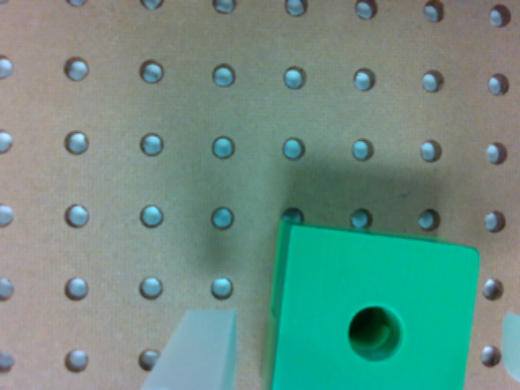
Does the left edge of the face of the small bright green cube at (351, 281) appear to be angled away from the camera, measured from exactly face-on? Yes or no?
No.
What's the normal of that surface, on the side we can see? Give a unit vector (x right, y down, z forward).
[0.09, 0.03, -1.00]
